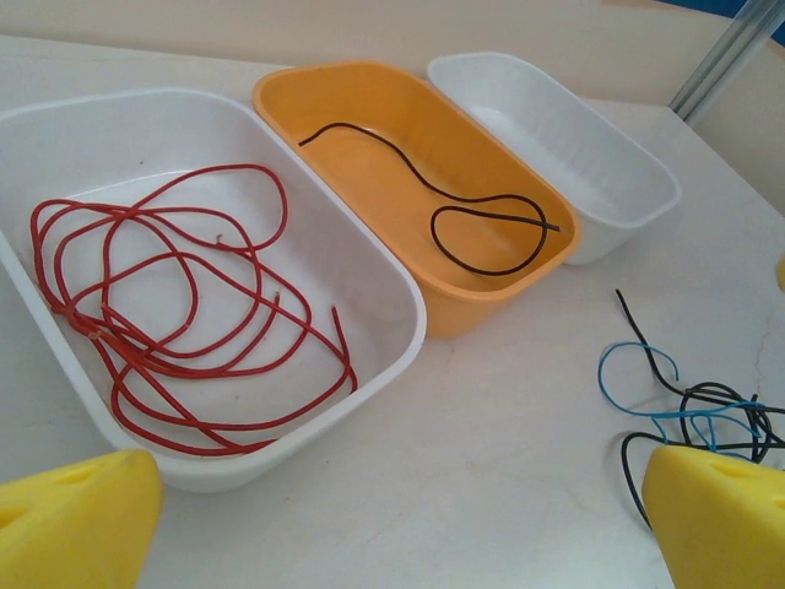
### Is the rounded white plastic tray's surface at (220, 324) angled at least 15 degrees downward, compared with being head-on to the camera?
No

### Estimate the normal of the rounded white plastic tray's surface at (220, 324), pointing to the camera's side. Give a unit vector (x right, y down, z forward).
x=0.30, y=-0.60, z=-0.75

